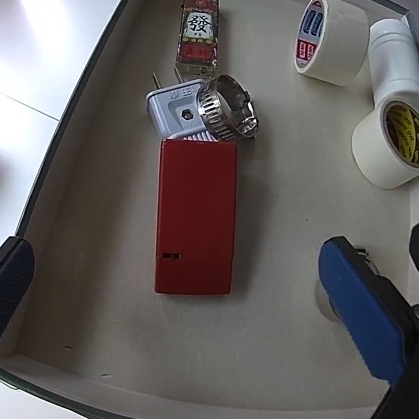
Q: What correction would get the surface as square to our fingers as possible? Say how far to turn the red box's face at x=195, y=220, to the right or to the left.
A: Turn it 4° left.
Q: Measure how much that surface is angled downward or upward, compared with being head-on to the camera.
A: 2° down.
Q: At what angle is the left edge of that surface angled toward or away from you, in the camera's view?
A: 7° toward.
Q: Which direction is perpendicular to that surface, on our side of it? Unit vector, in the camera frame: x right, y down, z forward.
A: (0.17, -0.01, -0.99)
